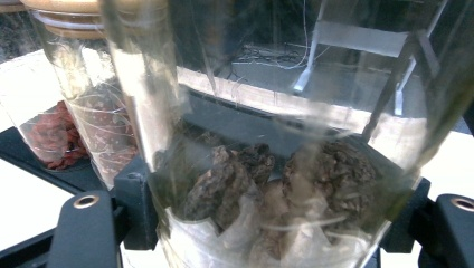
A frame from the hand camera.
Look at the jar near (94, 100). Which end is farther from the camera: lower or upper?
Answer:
The lower end.
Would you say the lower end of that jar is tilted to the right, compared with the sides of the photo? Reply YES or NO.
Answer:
YES
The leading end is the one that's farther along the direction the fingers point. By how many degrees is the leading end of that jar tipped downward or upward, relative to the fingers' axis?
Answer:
74° downward.
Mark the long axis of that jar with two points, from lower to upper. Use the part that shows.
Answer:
(121, 184) and (62, 0)
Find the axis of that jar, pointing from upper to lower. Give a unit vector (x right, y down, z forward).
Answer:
x=-0.03, y=0.83, z=0.56
